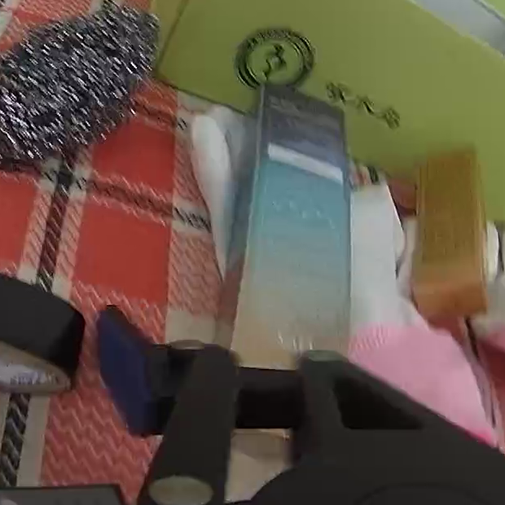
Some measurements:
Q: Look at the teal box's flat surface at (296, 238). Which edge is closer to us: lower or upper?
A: lower
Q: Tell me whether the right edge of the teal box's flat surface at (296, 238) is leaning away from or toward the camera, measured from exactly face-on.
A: away
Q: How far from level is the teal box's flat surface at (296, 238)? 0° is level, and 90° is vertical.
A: 10 degrees
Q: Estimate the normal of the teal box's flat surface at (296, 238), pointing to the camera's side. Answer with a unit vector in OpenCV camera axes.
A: x=0.38, y=-0.52, z=-0.77
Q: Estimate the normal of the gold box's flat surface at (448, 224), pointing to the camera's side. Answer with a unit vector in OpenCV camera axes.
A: x=-0.46, y=-0.65, z=-0.61
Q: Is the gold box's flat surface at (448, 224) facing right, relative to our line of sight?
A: nope
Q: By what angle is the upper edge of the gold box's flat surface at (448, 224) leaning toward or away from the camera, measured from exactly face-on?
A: away by 43 degrees
